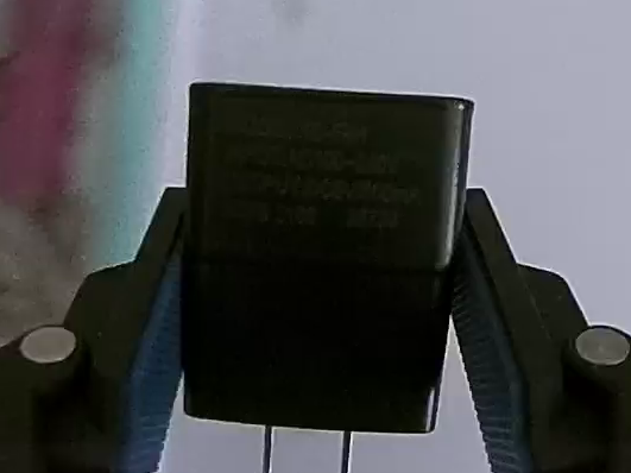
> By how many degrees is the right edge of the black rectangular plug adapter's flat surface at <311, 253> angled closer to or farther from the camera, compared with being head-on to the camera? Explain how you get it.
Normal (right, down, forward): [-0.07, 0.15, -0.99]
Result: 4 degrees closer to the camera.
